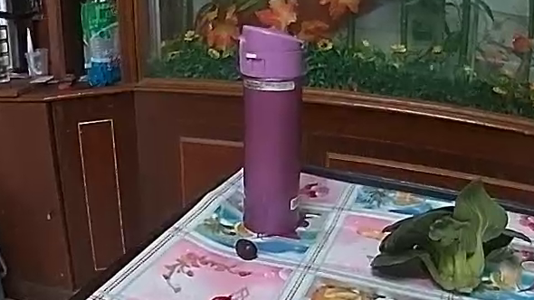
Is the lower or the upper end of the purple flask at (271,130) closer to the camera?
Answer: The upper end.
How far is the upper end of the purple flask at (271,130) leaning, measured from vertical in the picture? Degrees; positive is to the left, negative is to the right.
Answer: 0
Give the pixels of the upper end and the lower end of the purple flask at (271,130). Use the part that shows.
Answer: (270,25) and (271,236)
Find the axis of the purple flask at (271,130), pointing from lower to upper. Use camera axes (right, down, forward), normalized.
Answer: (0.00, -0.95, -0.30)
